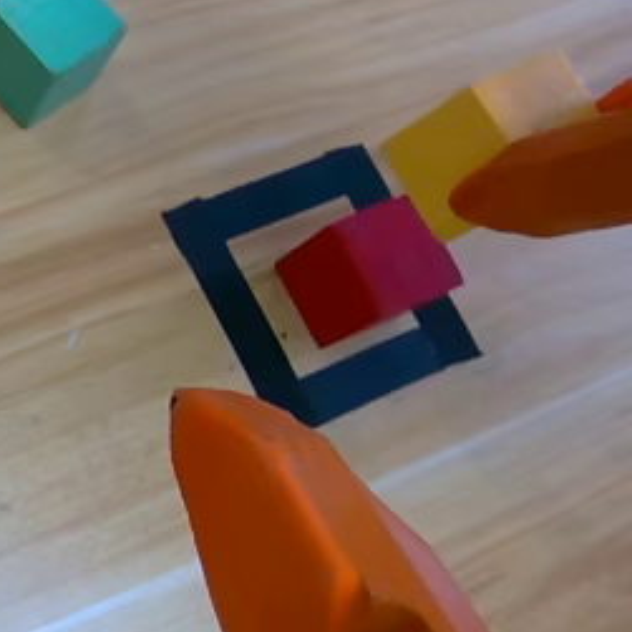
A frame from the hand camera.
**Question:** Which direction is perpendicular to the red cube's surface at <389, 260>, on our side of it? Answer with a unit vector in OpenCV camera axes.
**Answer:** [0.50, -0.23, -0.83]

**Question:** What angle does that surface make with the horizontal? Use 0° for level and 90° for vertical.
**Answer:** 6 degrees.

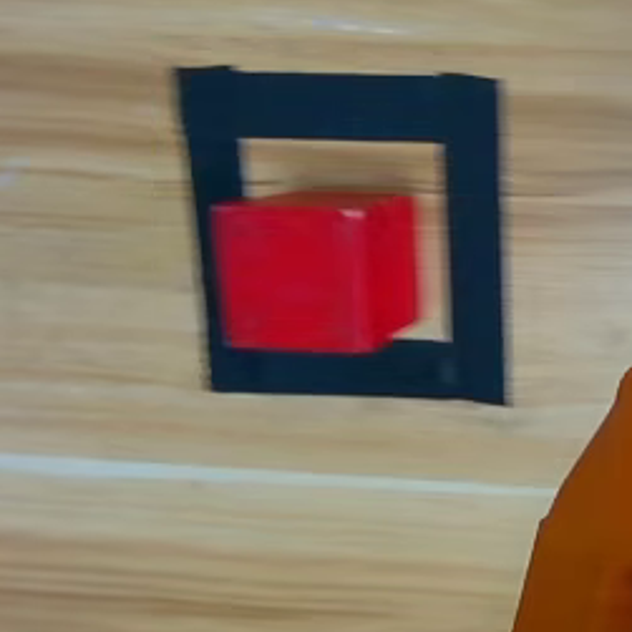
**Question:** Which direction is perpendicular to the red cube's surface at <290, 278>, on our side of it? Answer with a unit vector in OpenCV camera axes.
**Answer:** [-0.45, 0.22, -0.87]

